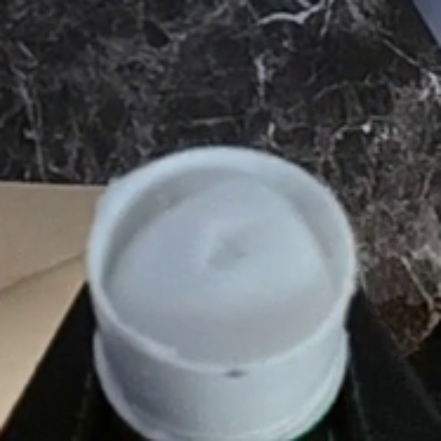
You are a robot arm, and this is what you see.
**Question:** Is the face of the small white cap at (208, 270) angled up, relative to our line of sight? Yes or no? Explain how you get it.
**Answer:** Normal (right, down, forward): x=0.03, y=-0.29, z=-0.96
Result: Yes

